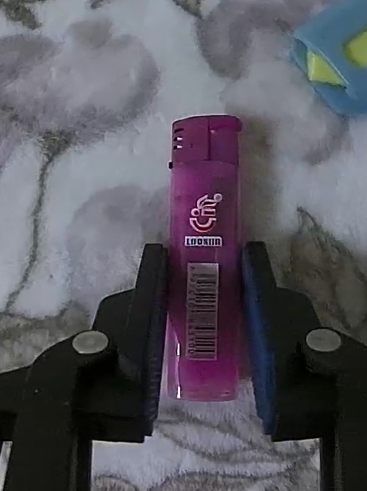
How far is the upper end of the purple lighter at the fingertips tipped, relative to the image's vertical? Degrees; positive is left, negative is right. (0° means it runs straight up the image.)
0
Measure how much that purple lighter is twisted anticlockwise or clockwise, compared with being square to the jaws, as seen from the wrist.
1° anticlockwise
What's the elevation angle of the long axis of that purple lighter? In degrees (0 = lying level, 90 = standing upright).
2°
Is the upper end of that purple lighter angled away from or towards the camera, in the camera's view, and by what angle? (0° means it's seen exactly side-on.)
0°
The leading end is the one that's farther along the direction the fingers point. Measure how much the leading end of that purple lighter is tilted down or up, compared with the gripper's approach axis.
60° up
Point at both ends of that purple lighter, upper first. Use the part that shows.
<204, 114> and <206, 401>
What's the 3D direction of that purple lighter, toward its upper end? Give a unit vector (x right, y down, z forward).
[0.00, -1.00, 0.03]
